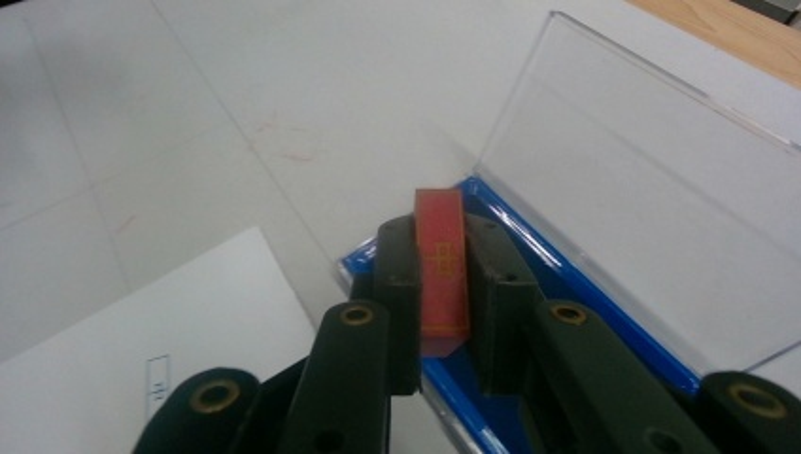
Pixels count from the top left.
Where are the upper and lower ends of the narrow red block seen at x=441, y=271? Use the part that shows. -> x=436, y=189 and x=446, y=356
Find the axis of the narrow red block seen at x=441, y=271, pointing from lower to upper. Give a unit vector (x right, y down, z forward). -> (-0.01, -0.88, 0.47)
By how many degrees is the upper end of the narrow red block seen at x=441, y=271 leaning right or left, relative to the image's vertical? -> 4 deg left
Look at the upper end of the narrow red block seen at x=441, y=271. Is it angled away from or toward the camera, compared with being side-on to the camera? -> away
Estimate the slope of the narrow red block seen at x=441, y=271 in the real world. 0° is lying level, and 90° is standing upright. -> 4 deg
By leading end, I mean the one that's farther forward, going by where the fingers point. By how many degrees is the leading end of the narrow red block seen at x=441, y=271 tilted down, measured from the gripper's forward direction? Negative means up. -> -44
